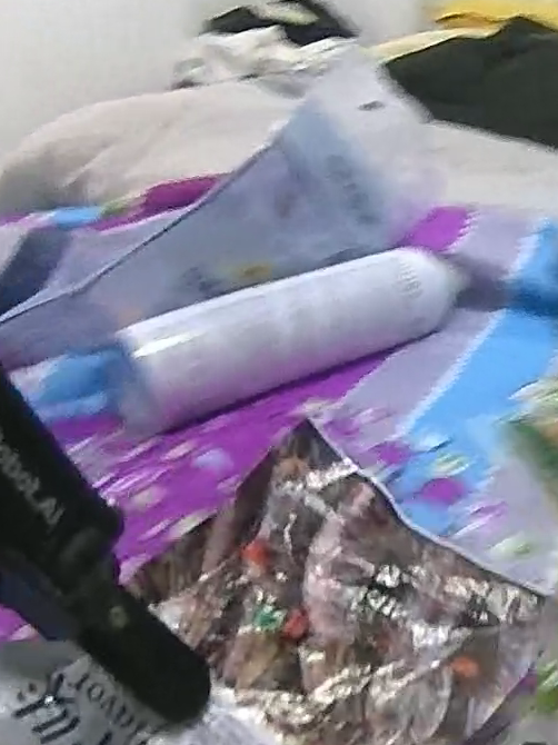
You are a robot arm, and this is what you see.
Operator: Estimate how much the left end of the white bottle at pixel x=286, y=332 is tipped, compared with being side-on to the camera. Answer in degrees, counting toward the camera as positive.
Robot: 30
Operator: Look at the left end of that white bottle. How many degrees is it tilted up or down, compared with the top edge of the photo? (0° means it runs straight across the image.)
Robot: Down by 19 degrees
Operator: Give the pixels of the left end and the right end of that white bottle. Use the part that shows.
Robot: x=114, y=396 and x=463, y=278
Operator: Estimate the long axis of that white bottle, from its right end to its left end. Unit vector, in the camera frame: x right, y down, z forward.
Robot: [-0.84, 0.29, -0.46]
